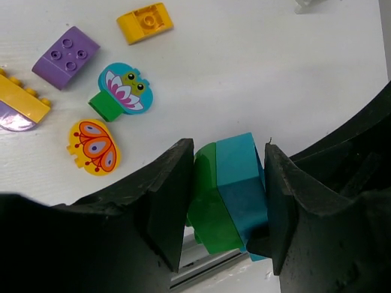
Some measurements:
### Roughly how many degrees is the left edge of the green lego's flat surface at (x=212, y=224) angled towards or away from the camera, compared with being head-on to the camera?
Away by 3 degrees

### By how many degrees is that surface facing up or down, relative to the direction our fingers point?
Up by 23 degrees

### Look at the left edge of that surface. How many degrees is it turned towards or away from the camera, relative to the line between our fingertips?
Towards by 3 degrees

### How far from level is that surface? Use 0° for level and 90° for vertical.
41 degrees

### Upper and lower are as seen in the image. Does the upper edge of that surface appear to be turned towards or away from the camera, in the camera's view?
Towards

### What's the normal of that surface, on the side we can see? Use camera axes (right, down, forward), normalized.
(-0.09, 0.55, -0.83)

